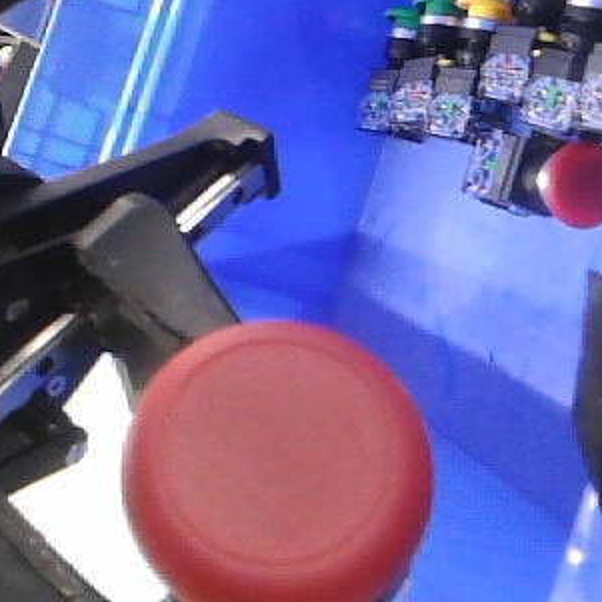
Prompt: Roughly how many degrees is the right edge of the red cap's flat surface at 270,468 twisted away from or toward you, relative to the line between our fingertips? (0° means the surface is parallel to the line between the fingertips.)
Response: 0°

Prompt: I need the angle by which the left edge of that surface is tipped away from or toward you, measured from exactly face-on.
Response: 0°

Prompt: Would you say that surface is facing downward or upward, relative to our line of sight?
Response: up

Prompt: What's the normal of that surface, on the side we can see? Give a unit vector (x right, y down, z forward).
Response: [0.02, -0.53, -0.85]

